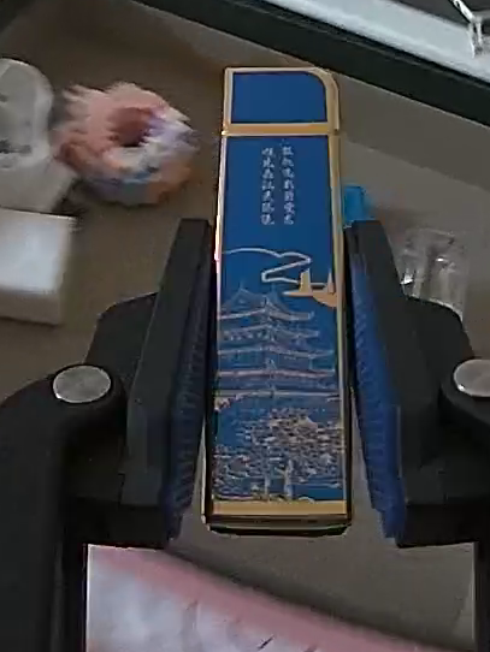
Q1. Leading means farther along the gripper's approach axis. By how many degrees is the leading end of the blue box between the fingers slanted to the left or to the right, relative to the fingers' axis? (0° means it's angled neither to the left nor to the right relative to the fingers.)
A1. 0 degrees

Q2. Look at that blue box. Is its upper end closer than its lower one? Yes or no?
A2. No

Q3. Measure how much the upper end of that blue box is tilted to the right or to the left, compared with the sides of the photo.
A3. 0 degrees

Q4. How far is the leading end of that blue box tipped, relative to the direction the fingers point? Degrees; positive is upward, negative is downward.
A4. 29

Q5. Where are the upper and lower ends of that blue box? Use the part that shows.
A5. <277, 67> and <281, 534>

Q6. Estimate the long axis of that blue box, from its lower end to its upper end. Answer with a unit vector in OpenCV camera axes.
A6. x=0.02, y=-0.90, z=0.43

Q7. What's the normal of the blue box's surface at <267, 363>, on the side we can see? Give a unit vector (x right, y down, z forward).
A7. x=-0.02, y=-0.43, z=-0.90

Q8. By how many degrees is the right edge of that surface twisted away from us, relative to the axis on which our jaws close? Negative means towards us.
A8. 0

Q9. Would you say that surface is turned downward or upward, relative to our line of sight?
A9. Up

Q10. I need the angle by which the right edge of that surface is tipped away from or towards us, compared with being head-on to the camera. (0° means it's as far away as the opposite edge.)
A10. 0 degrees

